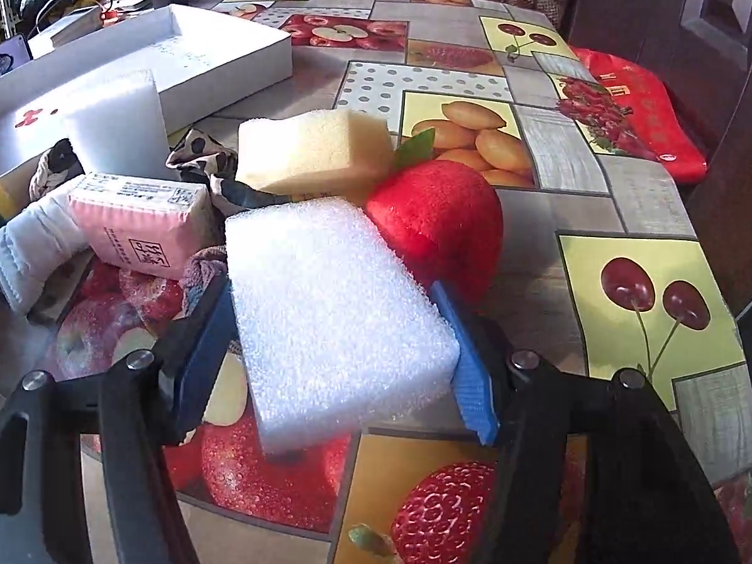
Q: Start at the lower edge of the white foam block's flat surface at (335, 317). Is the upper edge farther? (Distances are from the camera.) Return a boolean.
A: true
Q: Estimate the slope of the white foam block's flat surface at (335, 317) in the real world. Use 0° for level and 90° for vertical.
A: 10°
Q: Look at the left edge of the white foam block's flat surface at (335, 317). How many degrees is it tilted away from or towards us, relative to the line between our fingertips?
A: away by 3°
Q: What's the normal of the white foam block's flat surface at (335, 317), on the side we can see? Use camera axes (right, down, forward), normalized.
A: x=0.03, y=-0.69, z=-0.73
